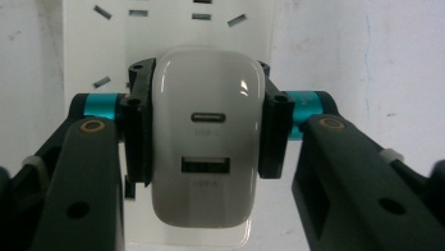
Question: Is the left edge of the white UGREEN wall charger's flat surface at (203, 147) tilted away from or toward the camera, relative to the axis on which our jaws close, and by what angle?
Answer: Away by 2°

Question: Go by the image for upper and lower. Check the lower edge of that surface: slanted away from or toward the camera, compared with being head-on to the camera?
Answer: Away

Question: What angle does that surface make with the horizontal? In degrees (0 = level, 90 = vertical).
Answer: 1°

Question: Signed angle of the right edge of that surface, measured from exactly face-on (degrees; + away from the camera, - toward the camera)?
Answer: 5

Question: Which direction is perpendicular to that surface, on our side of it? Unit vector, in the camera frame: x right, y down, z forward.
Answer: (0.14, 0.27, -0.95)

